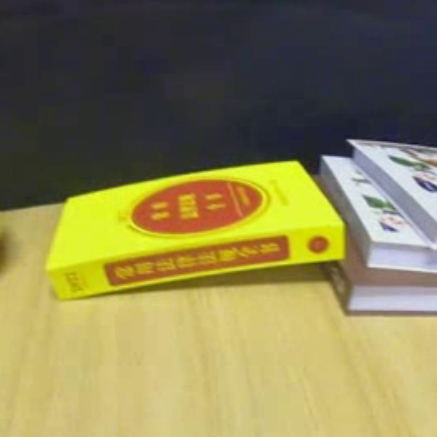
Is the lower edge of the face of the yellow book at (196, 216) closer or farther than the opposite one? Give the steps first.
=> Normal (right, down, forward): (-0.14, -0.87, -0.47)
Result: closer
